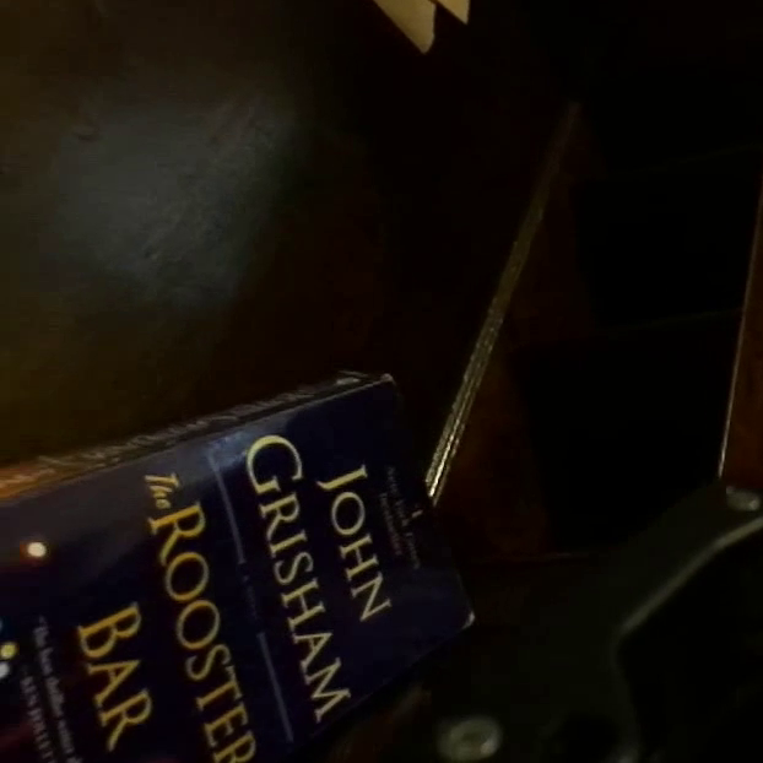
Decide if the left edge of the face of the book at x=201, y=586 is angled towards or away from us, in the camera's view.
towards us
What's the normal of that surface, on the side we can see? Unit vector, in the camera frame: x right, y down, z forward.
[0.74, -0.13, -0.66]
